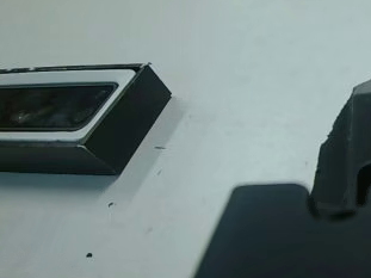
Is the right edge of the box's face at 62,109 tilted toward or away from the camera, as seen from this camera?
toward
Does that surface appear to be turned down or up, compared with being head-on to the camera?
up
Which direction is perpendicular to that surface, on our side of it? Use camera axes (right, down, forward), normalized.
x=-0.50, y=-0.58, z=-0.64
